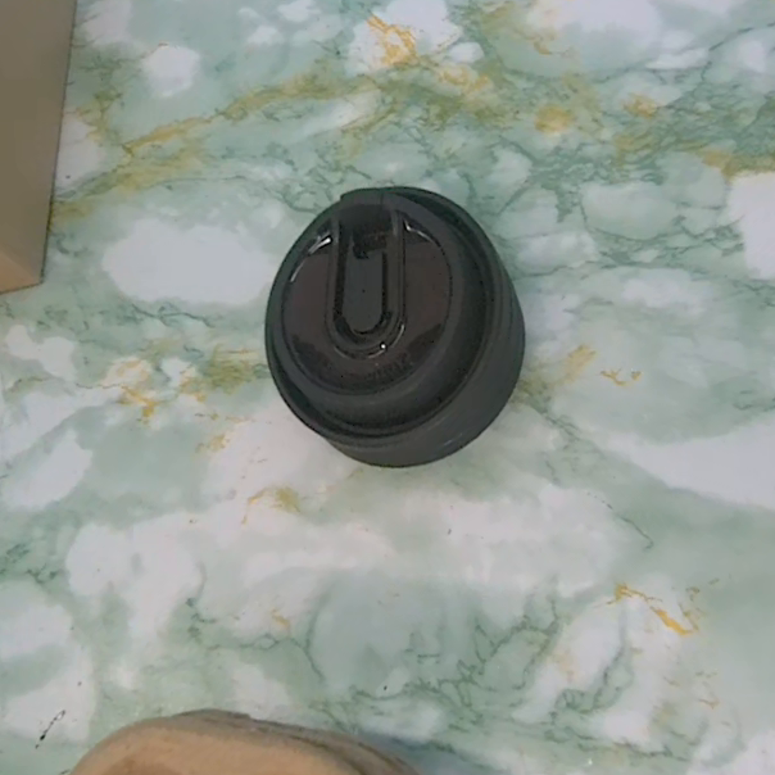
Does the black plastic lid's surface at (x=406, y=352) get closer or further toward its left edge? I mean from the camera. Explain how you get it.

Normal (right, down, forward): x=-0.24, y=-0.13, z=-0.96
Result: further

